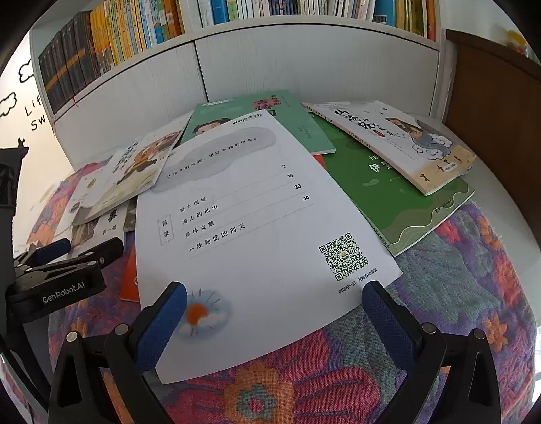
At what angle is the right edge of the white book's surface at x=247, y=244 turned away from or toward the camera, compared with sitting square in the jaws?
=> toward by 6°
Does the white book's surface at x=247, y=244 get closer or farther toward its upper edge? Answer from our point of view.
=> farther
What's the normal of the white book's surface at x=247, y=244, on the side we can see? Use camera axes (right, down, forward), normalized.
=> (-0.11, -0.59, -0.80)
